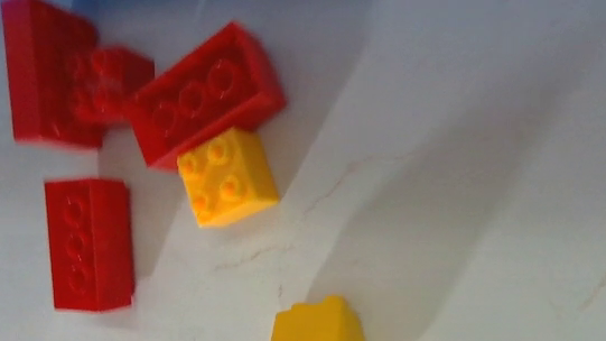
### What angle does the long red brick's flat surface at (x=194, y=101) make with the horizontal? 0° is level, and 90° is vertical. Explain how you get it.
Normal (right, down, forward): (-0.44, -0.13, -0.89)
Up: (-0.45, -0.11, -0.89)
Result: 2 degrees.

